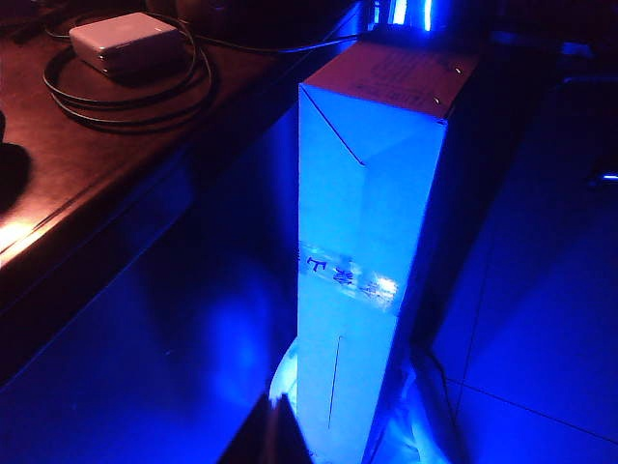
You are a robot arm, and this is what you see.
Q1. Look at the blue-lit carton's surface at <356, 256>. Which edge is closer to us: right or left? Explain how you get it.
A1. Normal (right, down, forward): [-0.48, 0.57, -0.66]
Result: Right

